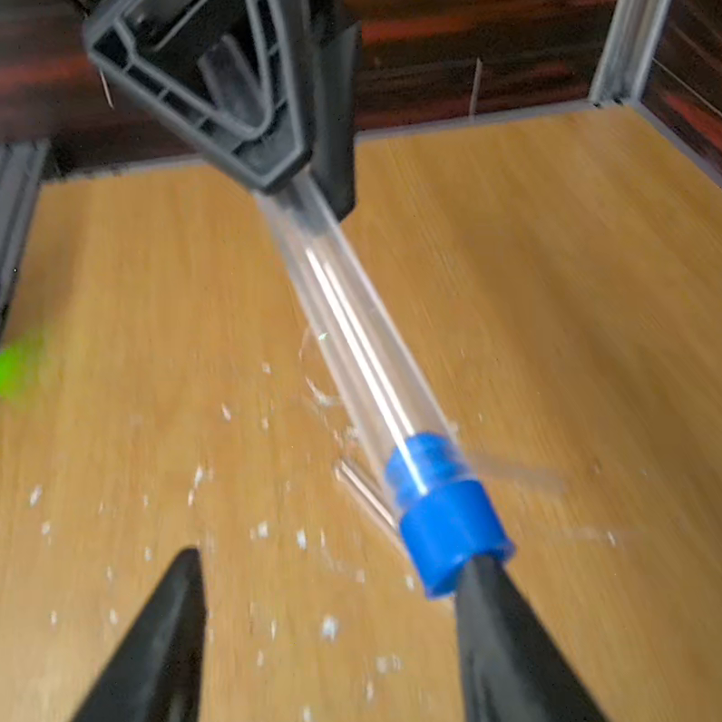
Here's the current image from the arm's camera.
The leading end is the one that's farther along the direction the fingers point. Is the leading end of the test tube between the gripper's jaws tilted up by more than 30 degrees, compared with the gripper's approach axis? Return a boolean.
false

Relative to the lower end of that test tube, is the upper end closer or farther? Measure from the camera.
farther

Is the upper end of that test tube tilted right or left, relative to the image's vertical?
left

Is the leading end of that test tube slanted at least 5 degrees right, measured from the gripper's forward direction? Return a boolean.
false

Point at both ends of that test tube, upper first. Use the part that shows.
(280, 182) and (472, 579)

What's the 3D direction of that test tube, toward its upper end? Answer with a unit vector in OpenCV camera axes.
[-0.39, -0.77, 0.50]

